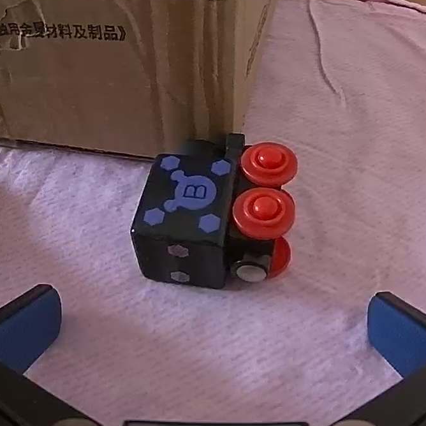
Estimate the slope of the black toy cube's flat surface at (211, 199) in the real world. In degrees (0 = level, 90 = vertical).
2 deg

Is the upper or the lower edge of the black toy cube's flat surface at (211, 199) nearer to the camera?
the lower edge

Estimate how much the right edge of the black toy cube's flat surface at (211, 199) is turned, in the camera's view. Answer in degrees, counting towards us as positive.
2

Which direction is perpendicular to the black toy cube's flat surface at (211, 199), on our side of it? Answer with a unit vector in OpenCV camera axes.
x=-0.02, y=-0.62, z=-0.79

